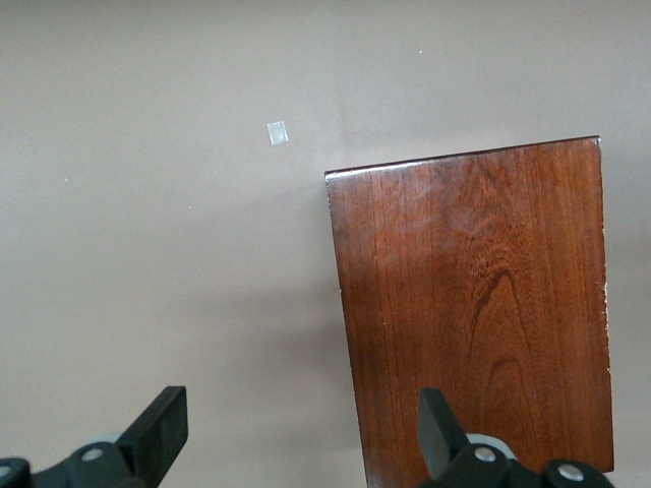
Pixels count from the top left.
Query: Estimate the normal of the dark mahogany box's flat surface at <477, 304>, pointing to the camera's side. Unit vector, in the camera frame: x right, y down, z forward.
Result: x=0.01, y=0.12, z=-0.99
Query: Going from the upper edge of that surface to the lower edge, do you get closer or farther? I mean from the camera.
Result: farther
